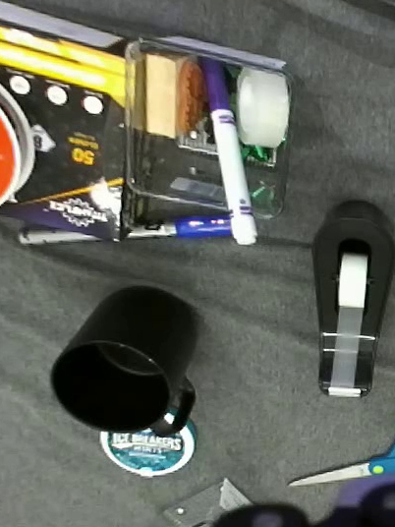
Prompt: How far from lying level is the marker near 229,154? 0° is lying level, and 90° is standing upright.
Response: 39°

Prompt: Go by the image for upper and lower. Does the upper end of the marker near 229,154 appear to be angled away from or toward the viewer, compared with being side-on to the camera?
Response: away from the viewer

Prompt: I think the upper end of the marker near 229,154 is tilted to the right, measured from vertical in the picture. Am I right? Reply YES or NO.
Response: NO

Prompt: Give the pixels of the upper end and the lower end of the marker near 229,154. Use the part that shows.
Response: 211,57 and 247,244

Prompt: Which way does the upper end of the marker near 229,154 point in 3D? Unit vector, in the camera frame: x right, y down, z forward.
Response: (-0.13, -0.94, 0.31)

